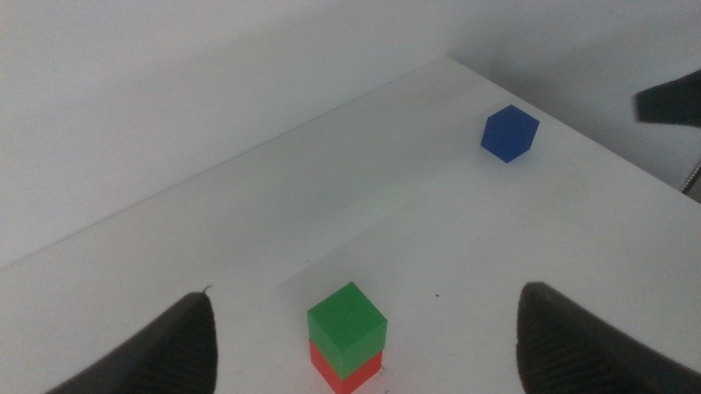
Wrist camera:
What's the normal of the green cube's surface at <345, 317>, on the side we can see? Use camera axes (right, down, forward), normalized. (0.02, -0.64, -0.77)
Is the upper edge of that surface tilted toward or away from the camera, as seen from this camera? away from the camera
